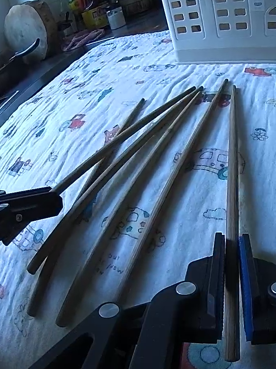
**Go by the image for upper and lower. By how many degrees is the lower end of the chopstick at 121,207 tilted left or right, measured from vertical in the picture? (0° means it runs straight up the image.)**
left by 31°

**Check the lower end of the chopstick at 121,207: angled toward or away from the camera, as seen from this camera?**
toward

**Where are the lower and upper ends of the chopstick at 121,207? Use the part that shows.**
59,326 and 199,93

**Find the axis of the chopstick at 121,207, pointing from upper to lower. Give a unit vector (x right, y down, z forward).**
(-0.49, 0.75, -0.44)

